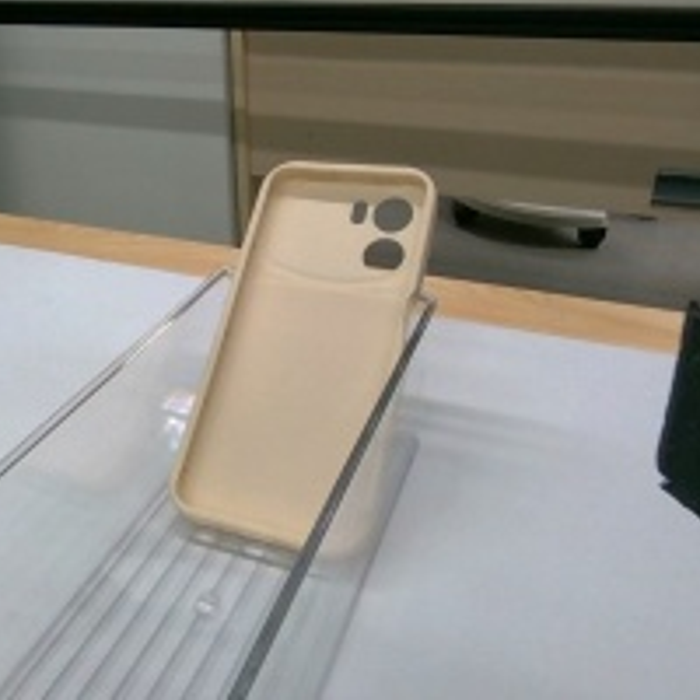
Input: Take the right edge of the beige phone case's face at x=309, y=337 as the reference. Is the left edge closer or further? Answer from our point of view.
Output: further
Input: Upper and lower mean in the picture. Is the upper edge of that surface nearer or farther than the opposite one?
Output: farther
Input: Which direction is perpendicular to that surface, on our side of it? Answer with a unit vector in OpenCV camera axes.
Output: x=-0.13, y=-0.39, z=-0.91
